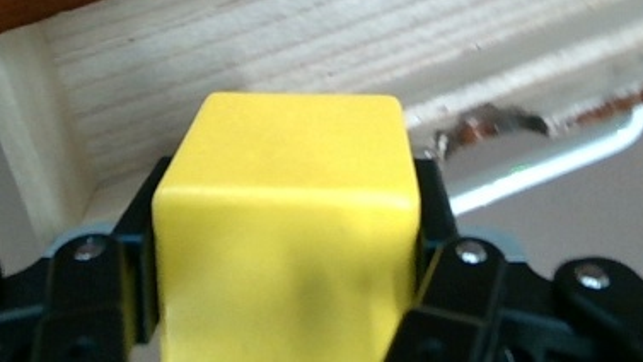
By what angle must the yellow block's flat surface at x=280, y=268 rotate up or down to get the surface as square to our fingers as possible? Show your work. Normal (right, down, forward): x=-0.03, y=0.45, z=-0.89
Fingers: x=0.02, y=-0.43, z=0.90
Result: turn it up by 1 deg
